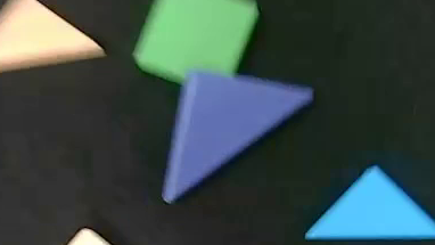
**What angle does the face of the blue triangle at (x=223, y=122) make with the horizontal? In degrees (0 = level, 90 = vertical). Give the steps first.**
Normal (right, down, forward): x=0.14, y=-0.09, z=-0.99
Up: x=0.06, y=-0.21, z=-0.98
Result: 9 deg.

